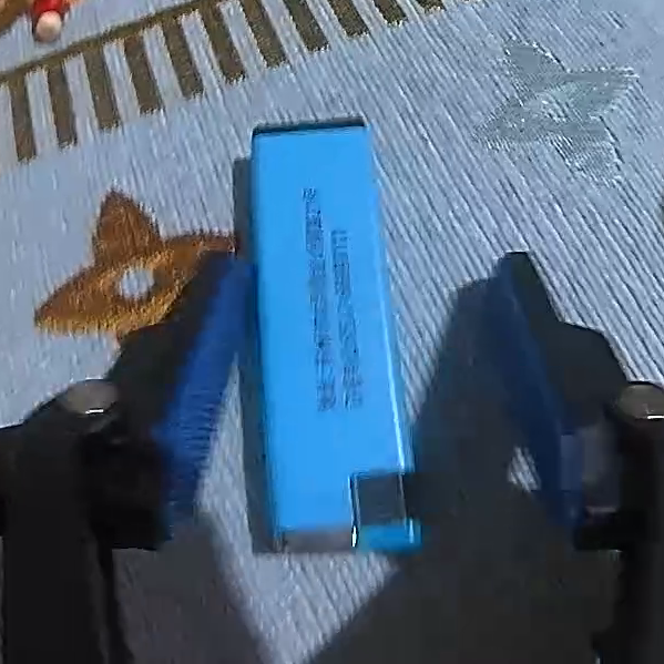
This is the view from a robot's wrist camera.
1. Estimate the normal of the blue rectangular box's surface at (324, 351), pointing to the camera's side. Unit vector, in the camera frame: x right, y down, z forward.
x=-0.02, y=-0.27, z=-0.96
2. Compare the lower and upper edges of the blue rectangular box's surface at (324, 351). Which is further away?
The upper edge.
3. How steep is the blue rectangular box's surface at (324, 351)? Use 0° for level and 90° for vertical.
1°.
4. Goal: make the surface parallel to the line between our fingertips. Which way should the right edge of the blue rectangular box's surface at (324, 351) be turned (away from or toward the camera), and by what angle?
0°.
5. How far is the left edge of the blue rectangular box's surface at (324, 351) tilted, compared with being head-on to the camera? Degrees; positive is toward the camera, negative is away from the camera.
-2
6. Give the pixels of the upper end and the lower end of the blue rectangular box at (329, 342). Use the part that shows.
(310, 125) and (351, 556)
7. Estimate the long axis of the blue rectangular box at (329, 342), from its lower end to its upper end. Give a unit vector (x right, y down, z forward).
x=-0.09, y=-0.96, z=0.27
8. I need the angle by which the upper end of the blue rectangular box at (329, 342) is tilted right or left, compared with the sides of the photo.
5° left.
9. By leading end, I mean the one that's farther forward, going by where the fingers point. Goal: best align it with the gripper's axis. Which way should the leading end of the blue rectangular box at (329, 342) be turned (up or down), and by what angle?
Turn it 39° down.
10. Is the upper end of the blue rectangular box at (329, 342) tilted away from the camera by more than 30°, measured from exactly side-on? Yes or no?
No.
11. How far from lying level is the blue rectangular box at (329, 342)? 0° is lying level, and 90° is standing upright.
0°.
